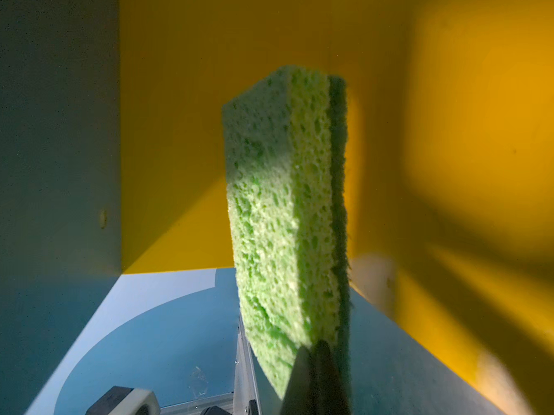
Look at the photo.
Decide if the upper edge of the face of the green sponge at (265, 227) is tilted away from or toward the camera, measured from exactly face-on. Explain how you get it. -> Normal (right, down, forward): x=-0.87, y=0.10, z=-0.48
Result: toward the camera
